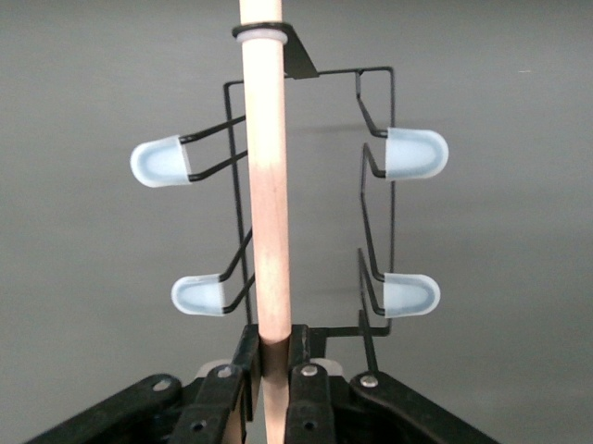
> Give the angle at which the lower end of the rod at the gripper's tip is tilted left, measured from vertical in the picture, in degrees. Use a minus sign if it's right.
-2
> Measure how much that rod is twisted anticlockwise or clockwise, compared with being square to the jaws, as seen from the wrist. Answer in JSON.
{"direction": "none", "degrees": 0}
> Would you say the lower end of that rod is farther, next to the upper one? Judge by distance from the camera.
yes
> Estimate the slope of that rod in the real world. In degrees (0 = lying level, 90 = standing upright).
2°
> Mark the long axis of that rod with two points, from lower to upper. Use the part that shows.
(x=278, y=443) and (x=264, y=37)
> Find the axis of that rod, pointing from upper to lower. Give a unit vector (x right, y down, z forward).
[0.02, 0.98, 0.21]
